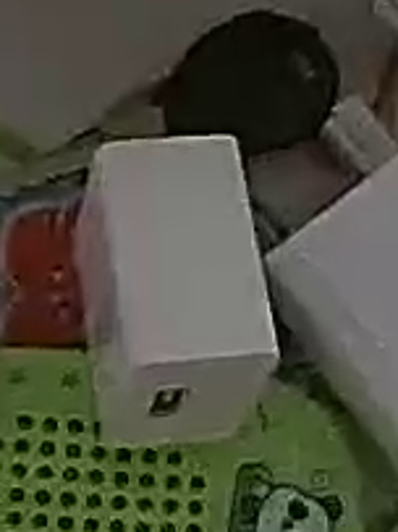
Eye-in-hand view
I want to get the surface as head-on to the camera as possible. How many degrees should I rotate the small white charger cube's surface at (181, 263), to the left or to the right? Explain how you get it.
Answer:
Normal (right, down, forward): [0.11, -0.47, -0.88]
Result: Turn it 6° to the left
